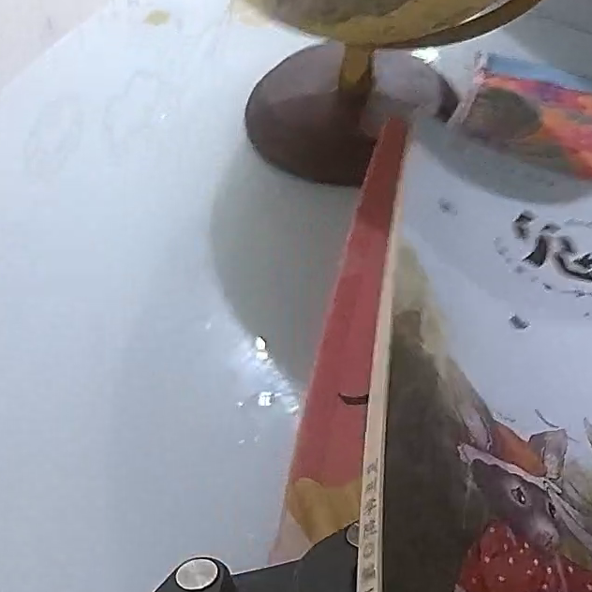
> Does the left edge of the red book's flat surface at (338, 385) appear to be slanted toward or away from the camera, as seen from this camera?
away
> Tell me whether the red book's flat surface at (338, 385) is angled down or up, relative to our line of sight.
up
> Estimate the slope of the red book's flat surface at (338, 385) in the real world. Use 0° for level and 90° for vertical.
6°
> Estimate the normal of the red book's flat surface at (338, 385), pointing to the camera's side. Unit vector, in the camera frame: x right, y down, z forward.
(-0.19, -0.57, -0.80)
